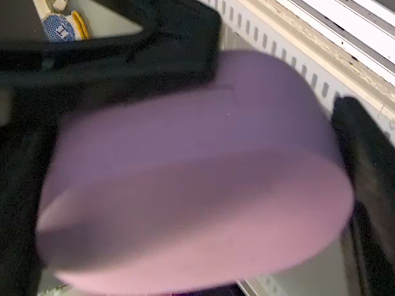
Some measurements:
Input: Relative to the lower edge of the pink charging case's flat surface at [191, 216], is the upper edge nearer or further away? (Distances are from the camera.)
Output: Nearer
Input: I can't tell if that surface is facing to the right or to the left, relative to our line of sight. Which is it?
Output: Right
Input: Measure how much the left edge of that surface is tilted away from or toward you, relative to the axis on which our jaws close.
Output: 5° toward
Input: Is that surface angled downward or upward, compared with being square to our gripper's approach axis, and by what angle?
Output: 2° up
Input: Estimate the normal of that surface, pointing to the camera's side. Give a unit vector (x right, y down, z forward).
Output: x=0.11, y=0.81, z=-0.58
